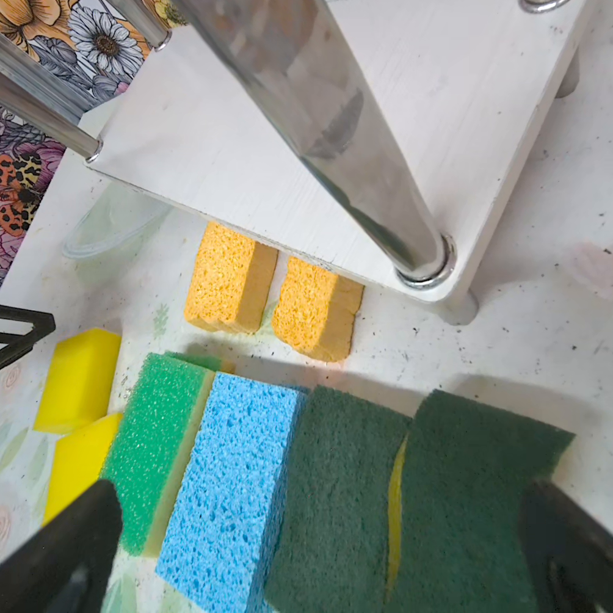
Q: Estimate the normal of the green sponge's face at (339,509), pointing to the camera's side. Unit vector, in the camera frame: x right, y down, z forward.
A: x=-0.52, y=-0.33, z=-0.79
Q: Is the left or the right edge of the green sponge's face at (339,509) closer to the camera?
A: the right edge
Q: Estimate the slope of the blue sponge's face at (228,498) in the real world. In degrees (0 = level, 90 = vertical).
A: 1 deg
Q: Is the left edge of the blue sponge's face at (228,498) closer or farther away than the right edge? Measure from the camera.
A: farther away
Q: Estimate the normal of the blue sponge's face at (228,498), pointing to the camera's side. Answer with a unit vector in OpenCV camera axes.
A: x=-0.55, y=-0.33, z=-0.77
